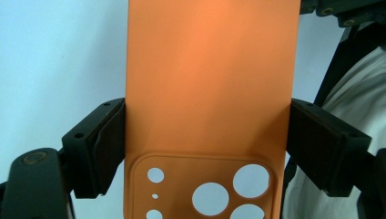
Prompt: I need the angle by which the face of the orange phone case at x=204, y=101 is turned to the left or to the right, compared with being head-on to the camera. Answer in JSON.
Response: {"direction": "right", "degrees": 5}

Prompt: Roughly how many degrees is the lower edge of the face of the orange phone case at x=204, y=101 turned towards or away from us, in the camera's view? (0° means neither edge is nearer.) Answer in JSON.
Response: {"direction": "away", "degrees": 2}

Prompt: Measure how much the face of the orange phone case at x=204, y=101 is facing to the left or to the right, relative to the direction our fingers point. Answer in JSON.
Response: {"direction": "right", "degrees": 2}

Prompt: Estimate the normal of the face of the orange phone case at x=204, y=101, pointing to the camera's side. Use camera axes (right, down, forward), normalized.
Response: [0.03, 0.07, -1.00]

